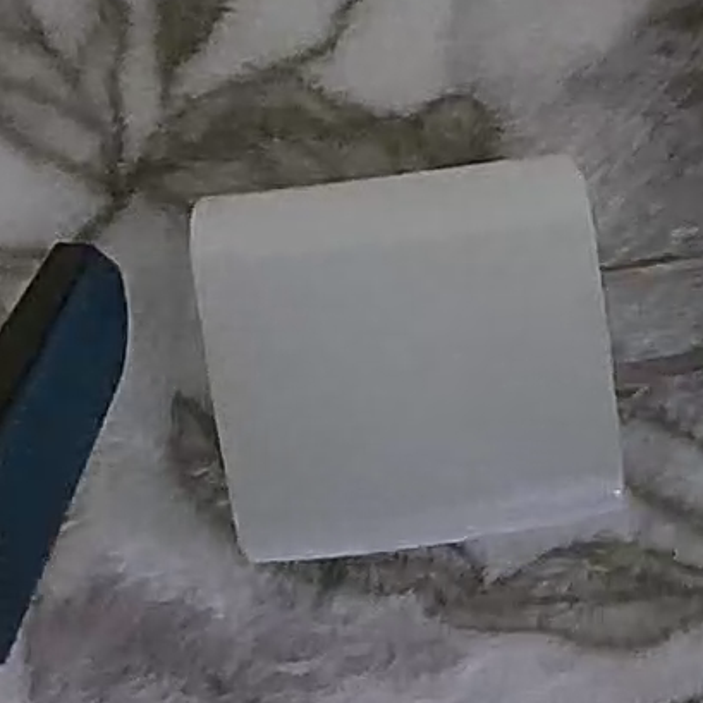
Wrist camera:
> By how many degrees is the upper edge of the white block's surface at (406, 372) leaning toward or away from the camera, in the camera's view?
toward by 11°
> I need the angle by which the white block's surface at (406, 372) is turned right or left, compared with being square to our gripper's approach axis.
left by 1°
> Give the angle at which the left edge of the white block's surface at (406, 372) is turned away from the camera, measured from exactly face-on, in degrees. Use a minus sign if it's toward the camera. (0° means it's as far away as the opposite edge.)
1
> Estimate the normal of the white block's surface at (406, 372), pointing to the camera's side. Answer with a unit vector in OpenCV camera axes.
[-0.08, 0.18, -0.98]
